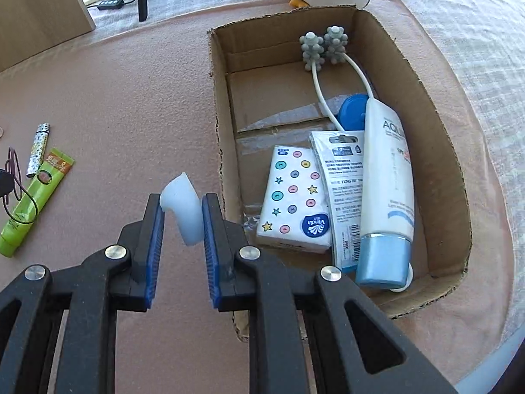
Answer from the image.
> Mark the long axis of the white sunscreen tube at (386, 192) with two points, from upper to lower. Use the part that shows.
(380, 97) and (375, 288)
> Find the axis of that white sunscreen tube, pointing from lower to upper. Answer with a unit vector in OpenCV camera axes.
x=0.24, y=-0.89, z=0.38
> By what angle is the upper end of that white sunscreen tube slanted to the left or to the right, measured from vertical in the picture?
2° to the right
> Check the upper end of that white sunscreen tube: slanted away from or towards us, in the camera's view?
away from us
